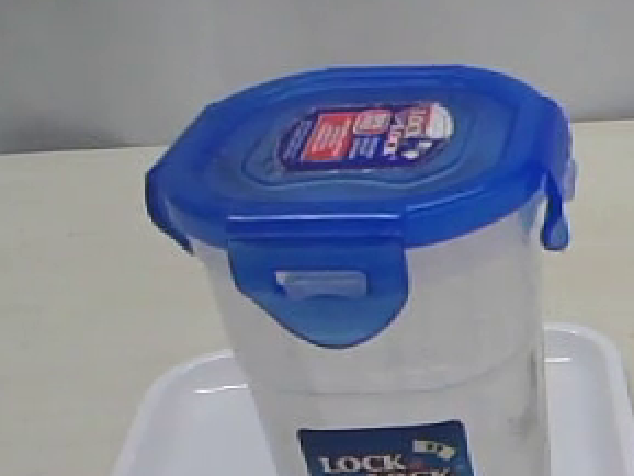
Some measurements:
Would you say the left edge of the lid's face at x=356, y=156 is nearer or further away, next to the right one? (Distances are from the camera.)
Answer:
further away
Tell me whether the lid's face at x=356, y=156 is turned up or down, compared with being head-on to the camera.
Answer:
up
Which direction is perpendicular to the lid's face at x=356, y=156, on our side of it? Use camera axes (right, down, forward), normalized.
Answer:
x=-0.16, y=-0.88, z=-0.45
